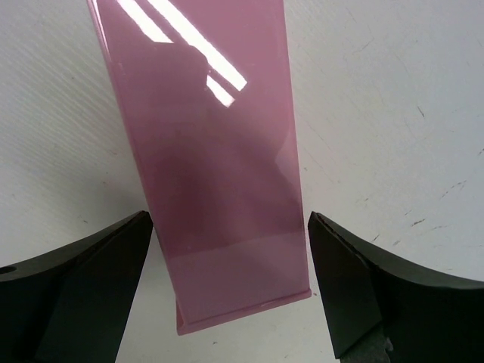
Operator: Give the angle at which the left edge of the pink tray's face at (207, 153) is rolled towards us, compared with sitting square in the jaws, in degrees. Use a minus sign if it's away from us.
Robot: 15
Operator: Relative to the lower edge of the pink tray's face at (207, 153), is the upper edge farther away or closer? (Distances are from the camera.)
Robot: closer
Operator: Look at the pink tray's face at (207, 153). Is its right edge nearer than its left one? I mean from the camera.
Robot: no
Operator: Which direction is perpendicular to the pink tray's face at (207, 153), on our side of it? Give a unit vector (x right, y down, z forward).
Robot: (0.26, 0.29, -0.92)
